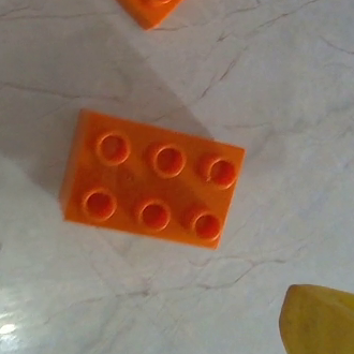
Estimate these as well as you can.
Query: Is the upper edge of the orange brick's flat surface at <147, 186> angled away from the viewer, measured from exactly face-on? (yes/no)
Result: No.
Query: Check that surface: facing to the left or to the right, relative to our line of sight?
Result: To the right.
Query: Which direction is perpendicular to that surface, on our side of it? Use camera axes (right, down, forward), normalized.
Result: [0.34, 0.20, -0.92]
